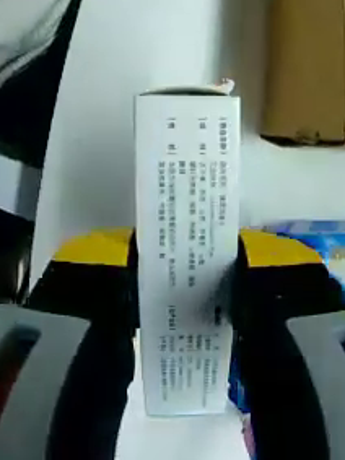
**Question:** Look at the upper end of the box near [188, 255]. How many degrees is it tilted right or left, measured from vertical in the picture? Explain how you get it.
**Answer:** Ends: upper [188, 88]; lower [184, 416]
Result: right by 1°

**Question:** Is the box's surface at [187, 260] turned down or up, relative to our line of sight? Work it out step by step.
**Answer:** Normal (right, down, forward): x=-0.05, y=0.29, z=-0.96
Result: down

